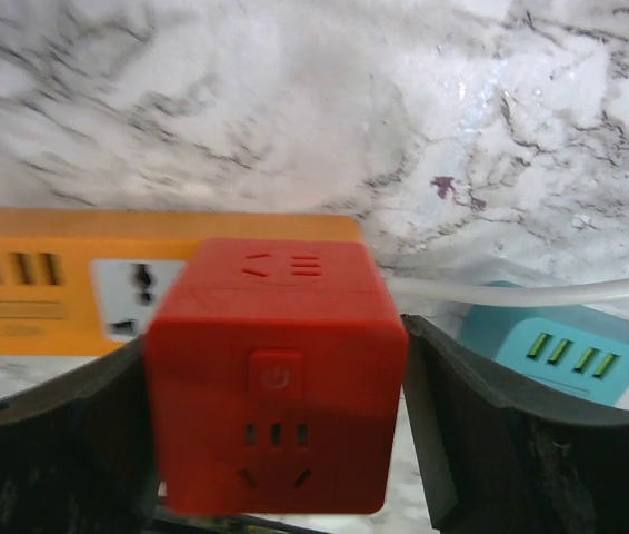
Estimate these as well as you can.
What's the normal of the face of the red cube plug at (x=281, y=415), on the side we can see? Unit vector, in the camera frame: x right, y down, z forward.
(0.04, 0.32, -0.95)
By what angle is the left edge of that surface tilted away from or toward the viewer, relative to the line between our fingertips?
toward the viewer by 3 degrees
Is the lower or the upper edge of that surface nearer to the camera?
the upper edge
